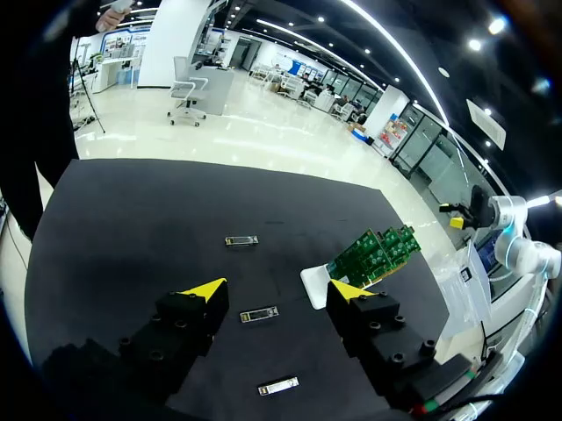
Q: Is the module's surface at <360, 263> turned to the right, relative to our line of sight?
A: No.
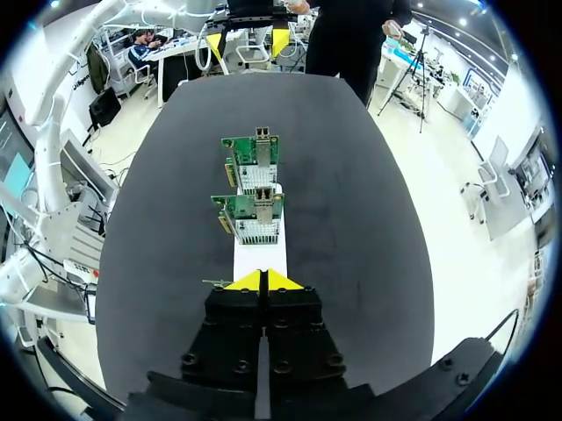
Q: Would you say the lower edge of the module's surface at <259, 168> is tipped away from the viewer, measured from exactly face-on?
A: Yes.
